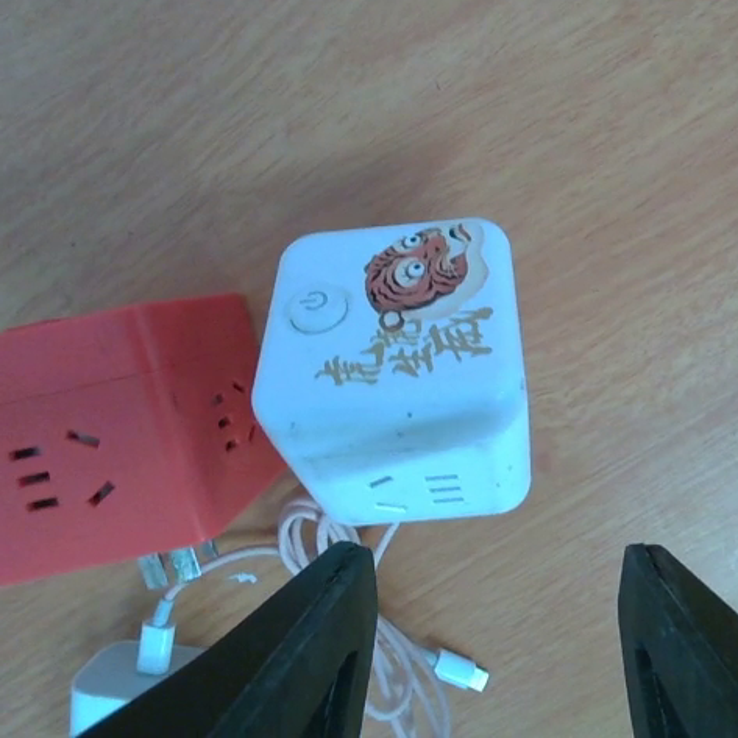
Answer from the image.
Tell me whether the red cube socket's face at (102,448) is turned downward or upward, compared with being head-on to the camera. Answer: Downward.
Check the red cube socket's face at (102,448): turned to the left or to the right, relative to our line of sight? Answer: To the left.
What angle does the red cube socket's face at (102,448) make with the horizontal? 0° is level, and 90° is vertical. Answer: 1 deg.
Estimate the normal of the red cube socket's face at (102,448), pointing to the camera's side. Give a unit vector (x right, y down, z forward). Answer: (-0.19, 0.18, -0.97)
